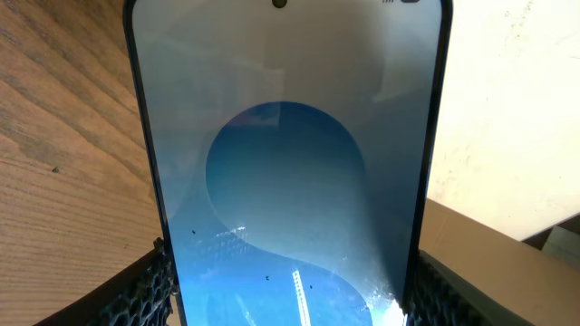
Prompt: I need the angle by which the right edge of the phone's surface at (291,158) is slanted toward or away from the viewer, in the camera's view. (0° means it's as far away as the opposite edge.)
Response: toward by 5 deg

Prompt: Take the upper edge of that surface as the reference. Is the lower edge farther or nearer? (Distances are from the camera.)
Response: farther

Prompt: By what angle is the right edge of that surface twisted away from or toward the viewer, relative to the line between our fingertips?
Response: toward by 4 deg

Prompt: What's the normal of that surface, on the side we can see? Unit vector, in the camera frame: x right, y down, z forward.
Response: [-0.08, 0.29, -0.95]

